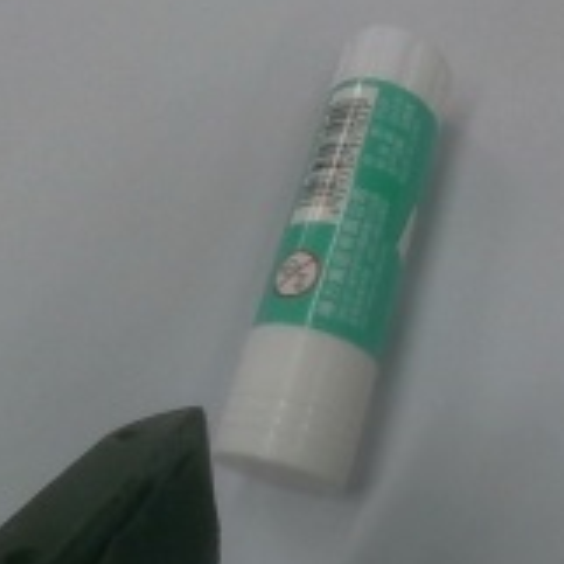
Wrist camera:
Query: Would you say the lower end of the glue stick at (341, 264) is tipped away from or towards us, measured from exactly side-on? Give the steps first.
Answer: Ends: lower (282, 479); upper (405, 32)
Axis, upper to lower (right, down, forward): (-0.27, 0.90, -0.34)
Result: towards us
